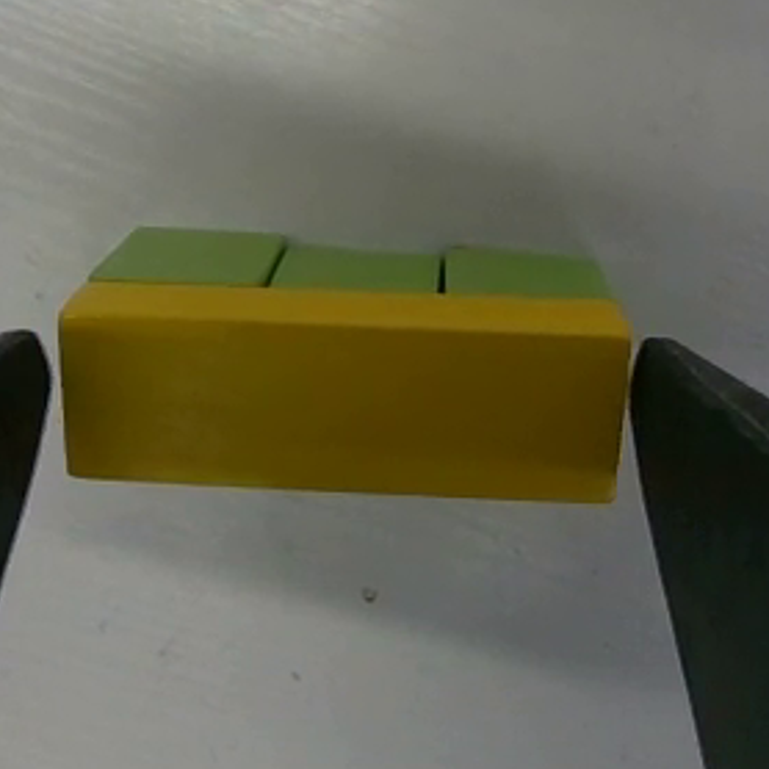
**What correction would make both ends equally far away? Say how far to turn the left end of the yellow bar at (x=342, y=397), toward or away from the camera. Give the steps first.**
Ends: left (x=54, y=381); right (x=627, y=412)
Axis, right to left (right, down, forward): [-1.00, -0.05, 0.04]
Result: turn it toward the camera by 5 degrees

